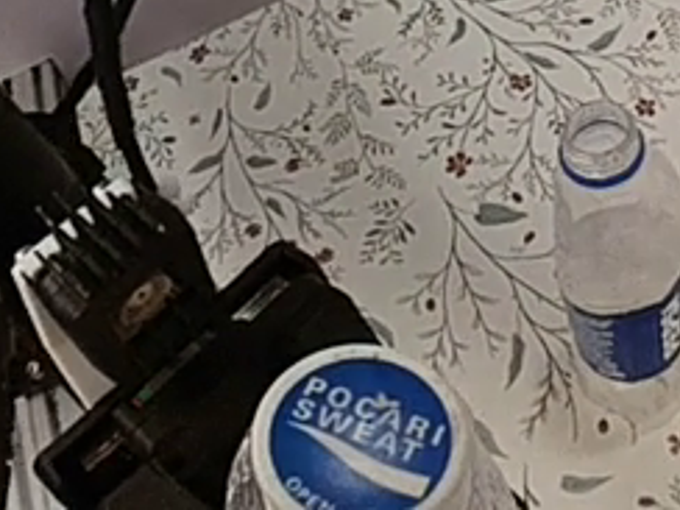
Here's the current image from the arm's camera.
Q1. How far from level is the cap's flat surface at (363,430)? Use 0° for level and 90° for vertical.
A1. 21°.

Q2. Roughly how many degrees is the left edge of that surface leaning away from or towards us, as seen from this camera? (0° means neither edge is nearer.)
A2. 2° away.

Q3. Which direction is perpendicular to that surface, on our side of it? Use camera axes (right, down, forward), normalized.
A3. (-0.05, -0.27, -0.96)

